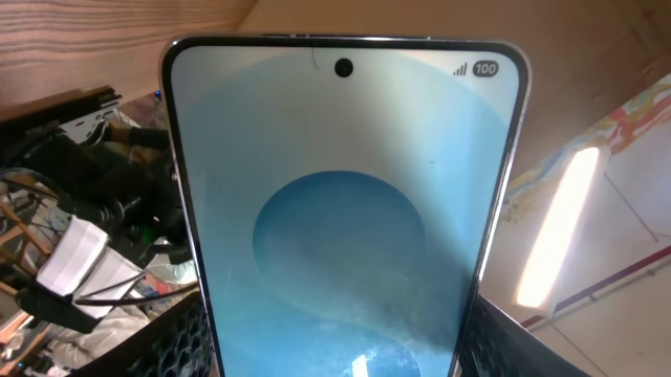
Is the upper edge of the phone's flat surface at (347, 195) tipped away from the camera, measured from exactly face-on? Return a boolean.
False
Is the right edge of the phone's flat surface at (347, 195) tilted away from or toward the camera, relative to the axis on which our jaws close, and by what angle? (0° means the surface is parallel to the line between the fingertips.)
1 deg toward the camera.
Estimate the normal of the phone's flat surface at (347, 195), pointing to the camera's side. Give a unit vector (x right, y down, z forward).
(-0.02, 0.39, -0.92)
